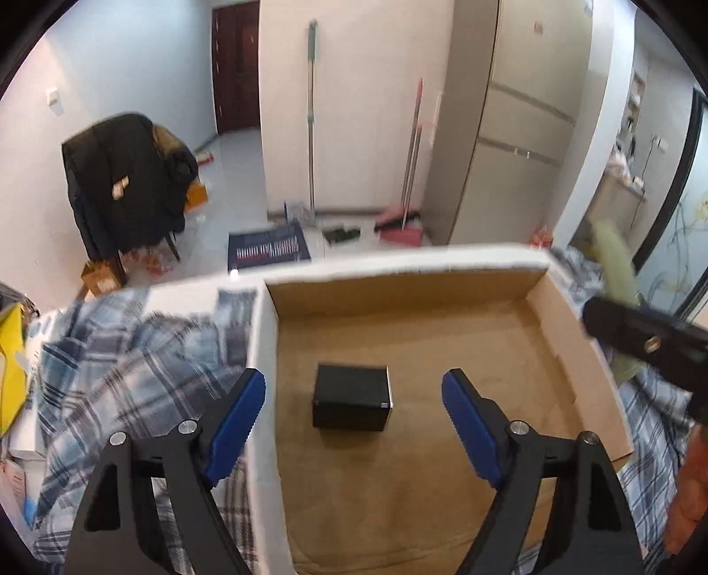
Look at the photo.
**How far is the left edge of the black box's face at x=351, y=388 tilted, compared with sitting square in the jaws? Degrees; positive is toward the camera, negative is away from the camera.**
4

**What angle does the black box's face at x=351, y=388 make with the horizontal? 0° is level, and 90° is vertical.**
10 degrees

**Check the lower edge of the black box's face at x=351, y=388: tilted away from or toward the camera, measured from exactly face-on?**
Toward the camera

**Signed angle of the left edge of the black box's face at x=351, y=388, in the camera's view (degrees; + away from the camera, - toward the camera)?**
-5

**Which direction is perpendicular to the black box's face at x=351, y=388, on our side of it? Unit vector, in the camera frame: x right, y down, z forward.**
x=0.08, y=-0.78, z=-0.62

